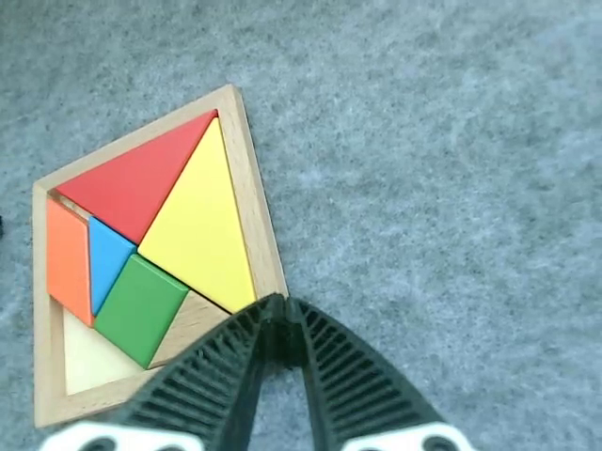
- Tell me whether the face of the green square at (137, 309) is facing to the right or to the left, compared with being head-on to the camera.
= To the left.
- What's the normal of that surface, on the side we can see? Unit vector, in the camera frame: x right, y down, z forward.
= (-0.39, -0.26, -0.88)
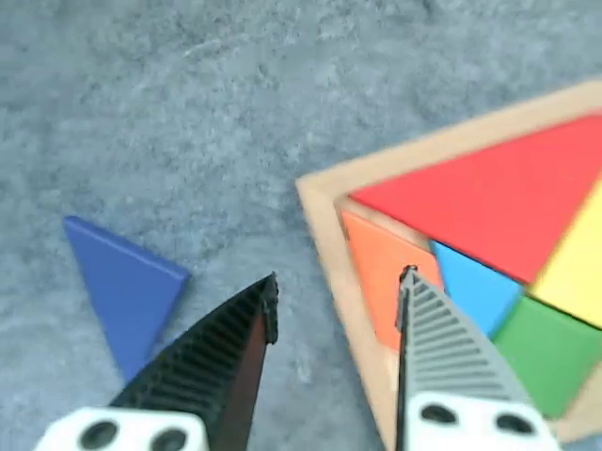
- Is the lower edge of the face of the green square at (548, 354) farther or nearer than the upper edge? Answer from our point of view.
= Farther.
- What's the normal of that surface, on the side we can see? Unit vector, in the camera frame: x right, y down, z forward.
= (-0.06, 0.15, -0.99)
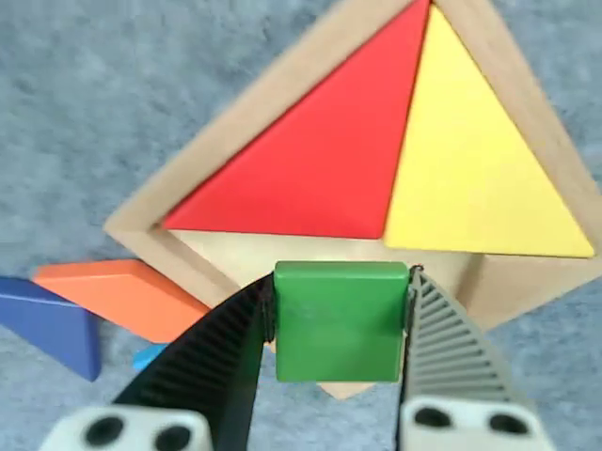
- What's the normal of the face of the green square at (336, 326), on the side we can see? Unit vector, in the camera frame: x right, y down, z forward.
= (-0.06, 0.34, -0.94)
